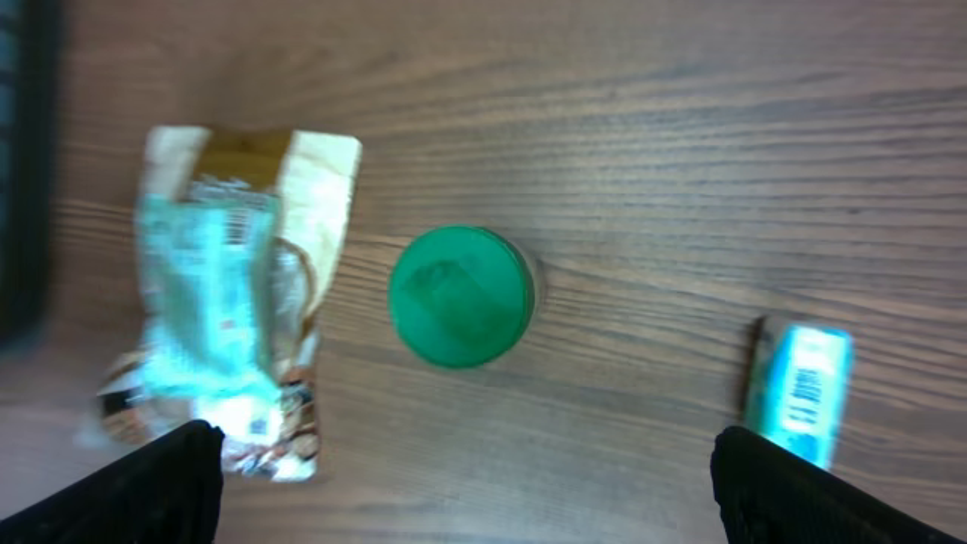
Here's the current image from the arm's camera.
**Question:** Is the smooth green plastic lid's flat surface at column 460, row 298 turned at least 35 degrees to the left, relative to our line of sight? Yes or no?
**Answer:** no

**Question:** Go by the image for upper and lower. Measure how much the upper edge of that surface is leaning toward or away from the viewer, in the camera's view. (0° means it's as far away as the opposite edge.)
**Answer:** 3 degrees toward the viewer

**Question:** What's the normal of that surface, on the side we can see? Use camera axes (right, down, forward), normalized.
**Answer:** x=-0.21, y=0.00, z=-0.98

